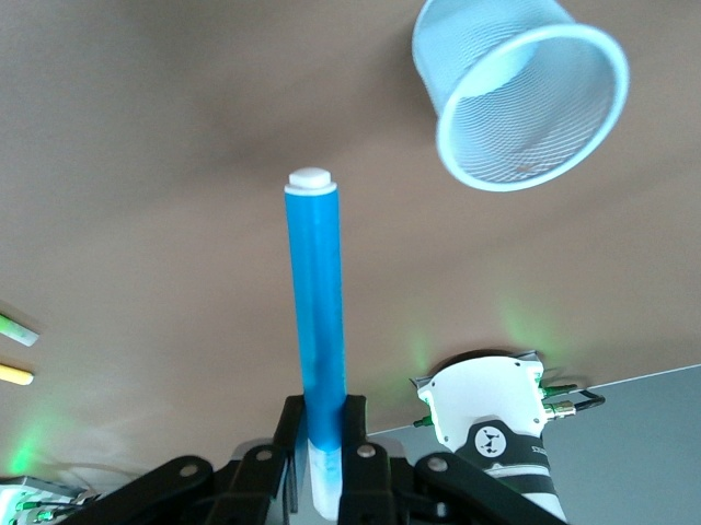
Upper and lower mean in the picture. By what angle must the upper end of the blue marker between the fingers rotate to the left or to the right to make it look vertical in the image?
Turn it right by 3°
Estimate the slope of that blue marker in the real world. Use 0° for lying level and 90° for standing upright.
28°
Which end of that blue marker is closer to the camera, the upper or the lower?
Upper
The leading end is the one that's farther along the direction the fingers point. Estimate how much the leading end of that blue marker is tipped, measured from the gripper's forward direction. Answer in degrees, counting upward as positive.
-74
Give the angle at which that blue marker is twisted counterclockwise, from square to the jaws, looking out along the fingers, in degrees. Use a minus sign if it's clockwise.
0
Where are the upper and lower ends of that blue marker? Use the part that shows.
(x=312, y=167) and (x=329, y=520)
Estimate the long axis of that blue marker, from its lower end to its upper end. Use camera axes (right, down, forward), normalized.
(-0.01, -0.93, -0.37)
